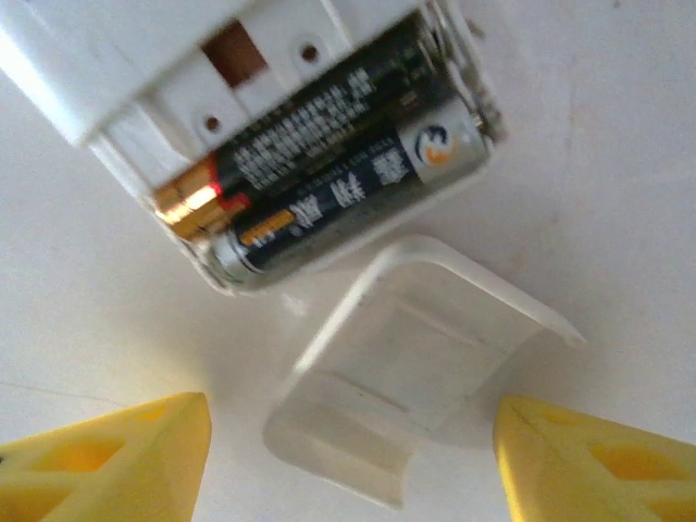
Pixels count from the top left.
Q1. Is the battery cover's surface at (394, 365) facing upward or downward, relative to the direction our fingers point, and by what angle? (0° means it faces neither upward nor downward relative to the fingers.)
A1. 0°

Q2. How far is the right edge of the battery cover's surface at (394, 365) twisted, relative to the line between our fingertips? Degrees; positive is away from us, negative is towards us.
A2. -2

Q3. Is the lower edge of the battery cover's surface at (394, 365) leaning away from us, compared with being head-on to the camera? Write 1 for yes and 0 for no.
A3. 1

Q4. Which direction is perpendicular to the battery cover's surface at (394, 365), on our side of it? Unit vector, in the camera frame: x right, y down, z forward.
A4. [-0.04, 0.45, -0.89]

